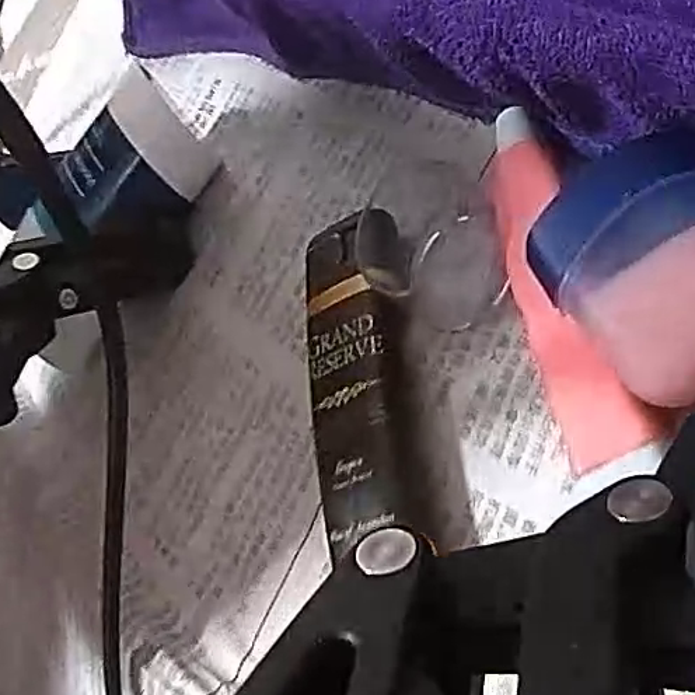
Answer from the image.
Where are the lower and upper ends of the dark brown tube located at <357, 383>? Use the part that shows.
<380, 561> and <352, 204>
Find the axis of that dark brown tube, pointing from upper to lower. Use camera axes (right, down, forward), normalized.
x=0.01, y=0.87, z=-0.50
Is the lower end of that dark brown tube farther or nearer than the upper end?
Nearer
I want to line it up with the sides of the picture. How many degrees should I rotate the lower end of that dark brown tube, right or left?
Turn it left by 4 deg
